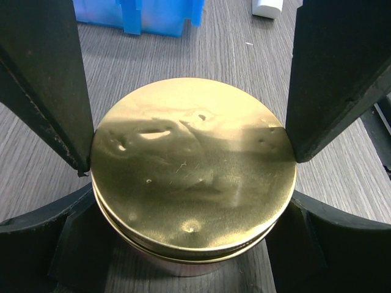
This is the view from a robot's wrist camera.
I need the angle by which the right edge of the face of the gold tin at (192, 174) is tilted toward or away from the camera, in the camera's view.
4 deg away
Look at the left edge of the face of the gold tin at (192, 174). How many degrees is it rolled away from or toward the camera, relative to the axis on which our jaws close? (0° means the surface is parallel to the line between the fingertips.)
3 deg toward
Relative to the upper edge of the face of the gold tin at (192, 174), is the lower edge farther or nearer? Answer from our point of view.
nearer
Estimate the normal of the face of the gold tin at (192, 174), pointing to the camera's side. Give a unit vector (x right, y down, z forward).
(0.07, -0.55, -0.83)
